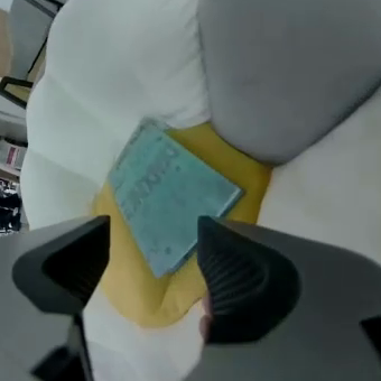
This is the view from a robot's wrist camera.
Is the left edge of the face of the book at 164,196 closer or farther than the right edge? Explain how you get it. Normal (right, down, forward): (-0.53, -0.13, -0.84)
Result: farther
